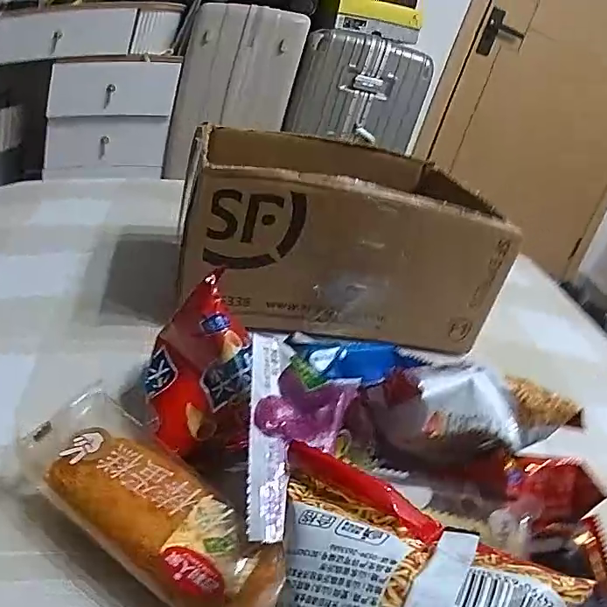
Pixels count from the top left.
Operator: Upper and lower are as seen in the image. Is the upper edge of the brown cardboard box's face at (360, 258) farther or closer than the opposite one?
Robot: closer
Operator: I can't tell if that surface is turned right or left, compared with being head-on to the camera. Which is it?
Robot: right
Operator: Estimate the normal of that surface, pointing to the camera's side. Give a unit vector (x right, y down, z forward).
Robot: x=0.11, y=0.48, z=-0.87
